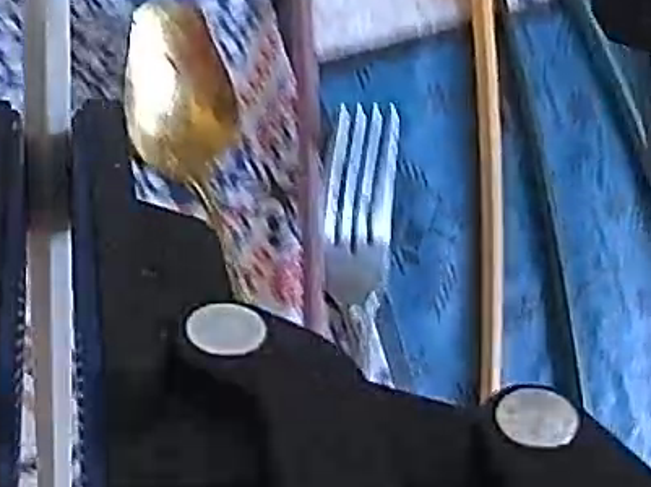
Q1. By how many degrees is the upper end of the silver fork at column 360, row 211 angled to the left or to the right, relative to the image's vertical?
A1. 3 degrees to the right

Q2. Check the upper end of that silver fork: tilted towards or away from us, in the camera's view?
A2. away from us

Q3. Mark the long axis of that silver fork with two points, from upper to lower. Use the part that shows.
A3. column 365, row 105 and column 352, row 315

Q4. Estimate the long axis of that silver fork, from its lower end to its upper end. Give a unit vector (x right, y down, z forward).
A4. [0.06, -0.97, 0.23]

